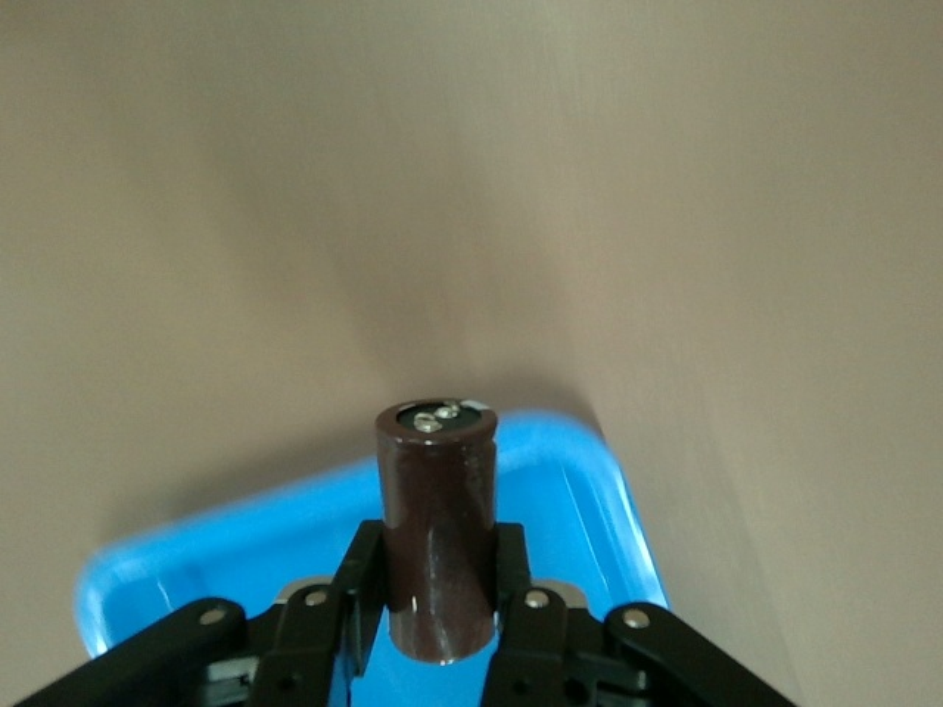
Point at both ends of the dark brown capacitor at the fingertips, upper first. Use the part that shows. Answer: 433,399 and 441,663
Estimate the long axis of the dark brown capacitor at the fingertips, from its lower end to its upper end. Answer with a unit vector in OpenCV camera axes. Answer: (-0.02, -0.98, -0.17)
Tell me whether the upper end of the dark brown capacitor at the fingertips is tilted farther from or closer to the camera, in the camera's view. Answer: Closer to the camera.
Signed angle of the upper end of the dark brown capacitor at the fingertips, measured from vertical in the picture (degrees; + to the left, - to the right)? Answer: 2
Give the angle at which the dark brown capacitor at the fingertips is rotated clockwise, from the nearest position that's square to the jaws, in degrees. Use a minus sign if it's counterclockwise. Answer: 0
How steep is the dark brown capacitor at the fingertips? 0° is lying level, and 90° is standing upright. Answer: 2°.
